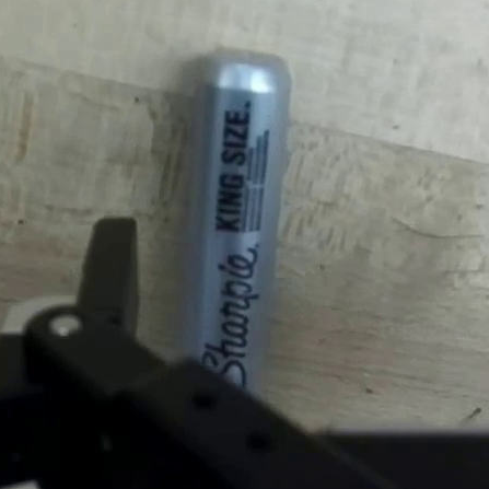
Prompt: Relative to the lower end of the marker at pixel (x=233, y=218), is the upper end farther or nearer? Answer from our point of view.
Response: Nearer

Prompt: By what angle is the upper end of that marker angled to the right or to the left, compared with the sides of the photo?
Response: 4 deg right

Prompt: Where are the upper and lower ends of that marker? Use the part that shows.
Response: (x=244, y=52) and (x=222, y=388)

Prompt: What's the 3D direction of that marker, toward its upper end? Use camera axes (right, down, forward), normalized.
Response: x=0.07, y=-0.92, z=-0.38

